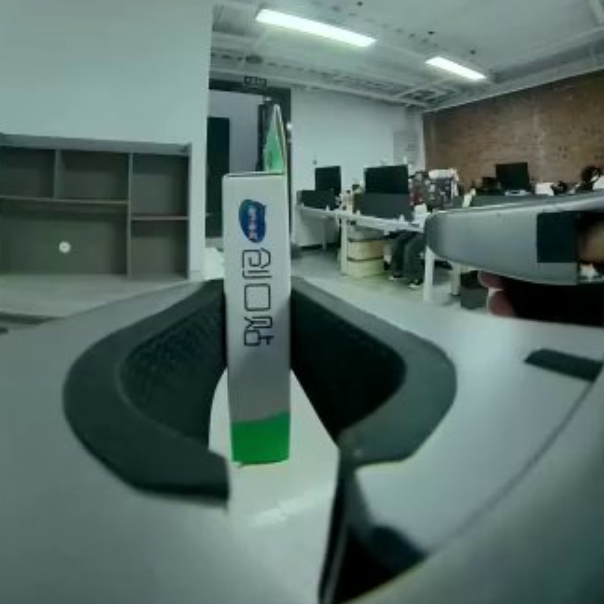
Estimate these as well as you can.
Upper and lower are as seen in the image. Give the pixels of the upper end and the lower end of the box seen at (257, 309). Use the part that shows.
(251, 175) and (262, 461)
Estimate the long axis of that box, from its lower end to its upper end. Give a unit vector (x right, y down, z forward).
x=-0.03, y=-0.96, z=-0.29
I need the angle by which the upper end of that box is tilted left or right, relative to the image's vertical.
Left by 2°
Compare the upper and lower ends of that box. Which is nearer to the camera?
Upper
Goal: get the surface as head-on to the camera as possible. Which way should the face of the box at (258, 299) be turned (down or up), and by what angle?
Turn it up by 17°
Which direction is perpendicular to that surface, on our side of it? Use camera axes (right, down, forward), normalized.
x=0.15, y=0.29, z=-0.95
